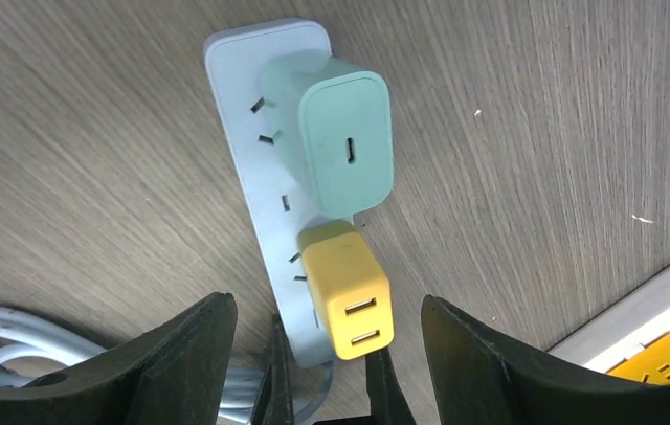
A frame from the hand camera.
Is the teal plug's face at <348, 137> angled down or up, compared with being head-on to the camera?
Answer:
Down.
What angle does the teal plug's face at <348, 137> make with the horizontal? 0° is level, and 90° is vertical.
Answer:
2 degrees.
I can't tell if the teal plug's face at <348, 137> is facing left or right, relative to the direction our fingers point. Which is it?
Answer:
Right.
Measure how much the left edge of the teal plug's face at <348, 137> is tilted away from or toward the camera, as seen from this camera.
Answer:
Toward by 18 degrees.
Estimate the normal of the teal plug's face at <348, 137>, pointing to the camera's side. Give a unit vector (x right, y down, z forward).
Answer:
(0.26, 0.49, -0.83)
